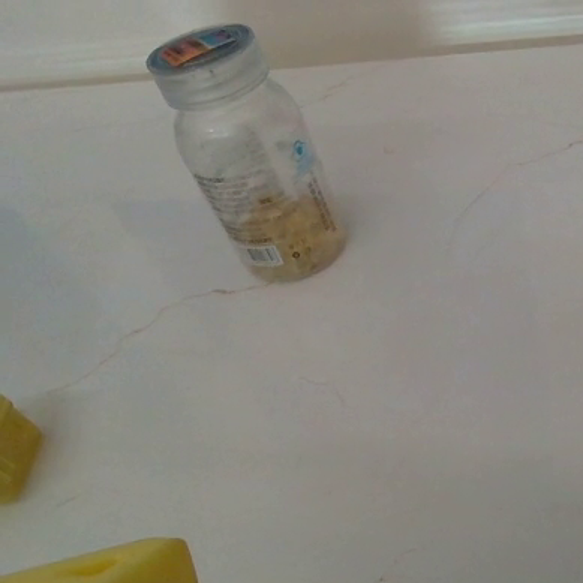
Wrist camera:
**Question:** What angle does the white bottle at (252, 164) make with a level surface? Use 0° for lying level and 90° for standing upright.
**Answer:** 84 deg

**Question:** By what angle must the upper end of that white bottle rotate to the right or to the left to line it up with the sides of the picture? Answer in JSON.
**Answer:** {"turn": "right", "degrees": 25}

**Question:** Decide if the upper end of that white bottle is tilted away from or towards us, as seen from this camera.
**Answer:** towards

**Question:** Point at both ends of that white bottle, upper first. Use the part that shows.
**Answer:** (191, 31) and (304, 277)

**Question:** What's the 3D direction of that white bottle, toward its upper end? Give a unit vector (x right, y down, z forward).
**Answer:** [-0.36, -0.77, -0.52]

